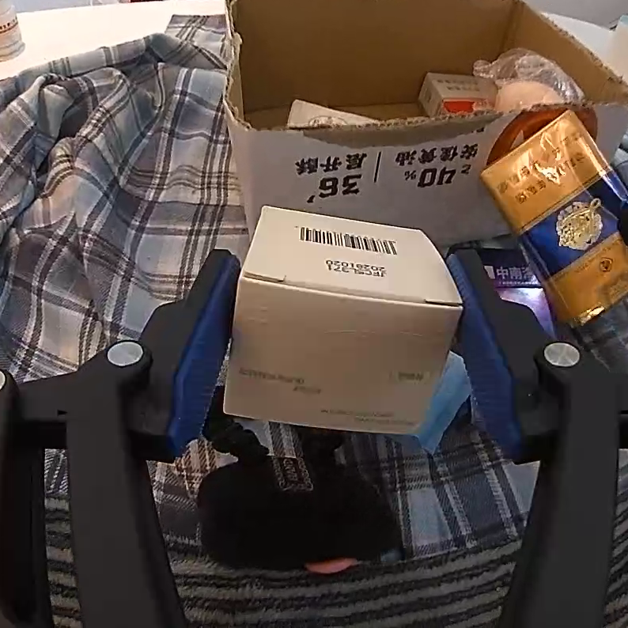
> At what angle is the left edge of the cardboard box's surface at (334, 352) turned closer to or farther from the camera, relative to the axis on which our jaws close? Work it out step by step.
Normal (right, down, forward): [-0.02, 0.56, -0.83]
Line between the fingertips: [1.00, 0.01, -0.04]
Result: Closer to the camera by 1°
